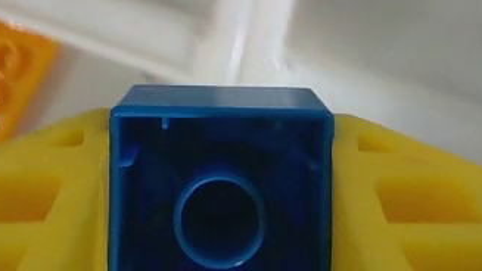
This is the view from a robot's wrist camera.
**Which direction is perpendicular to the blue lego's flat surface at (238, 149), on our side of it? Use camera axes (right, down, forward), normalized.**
[-0.01, 0.27, -0.96]

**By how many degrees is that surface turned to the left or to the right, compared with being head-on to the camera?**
left by 1°

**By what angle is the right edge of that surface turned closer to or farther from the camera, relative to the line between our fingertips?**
closer by 2°

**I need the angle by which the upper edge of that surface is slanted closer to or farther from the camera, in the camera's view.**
closer by 17°

